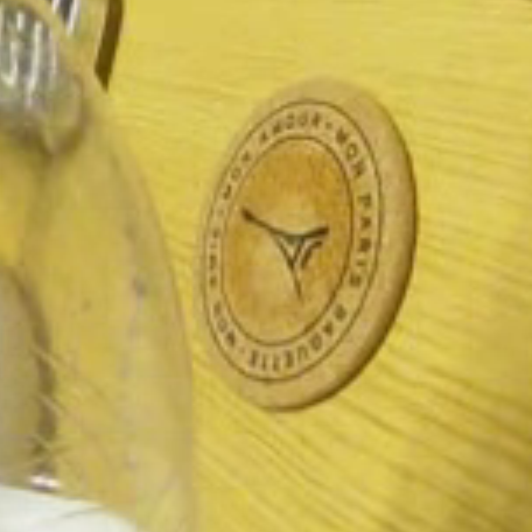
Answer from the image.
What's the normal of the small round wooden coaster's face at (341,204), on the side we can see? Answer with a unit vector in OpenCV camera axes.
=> x=-0.72, y=-0.20, z=-0.66
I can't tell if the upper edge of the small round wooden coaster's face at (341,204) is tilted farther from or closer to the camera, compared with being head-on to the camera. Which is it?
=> Farther
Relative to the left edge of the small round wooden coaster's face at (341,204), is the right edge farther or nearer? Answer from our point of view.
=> Nearer
